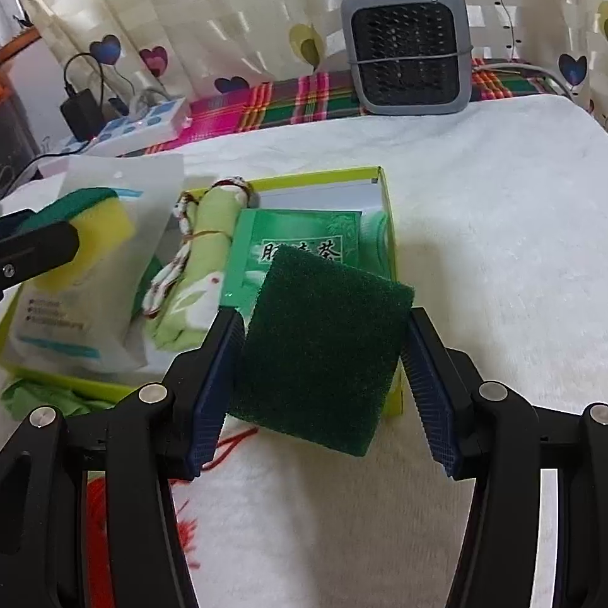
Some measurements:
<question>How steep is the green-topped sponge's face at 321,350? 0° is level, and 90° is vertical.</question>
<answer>29°.</answer>
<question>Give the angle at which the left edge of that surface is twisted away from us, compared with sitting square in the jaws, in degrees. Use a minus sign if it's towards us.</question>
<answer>2</answer>
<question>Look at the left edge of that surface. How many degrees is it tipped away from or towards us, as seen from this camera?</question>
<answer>Away from us by 1°.</answer>
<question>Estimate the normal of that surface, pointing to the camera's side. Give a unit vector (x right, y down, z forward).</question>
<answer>(-0.06, -0.11, -0.99)</answer>
